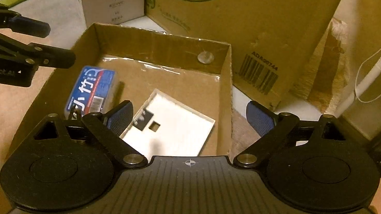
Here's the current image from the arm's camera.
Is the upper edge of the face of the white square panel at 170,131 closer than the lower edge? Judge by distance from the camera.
No
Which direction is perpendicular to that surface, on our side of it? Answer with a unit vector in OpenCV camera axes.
(0.09, -0.53, -0.85)
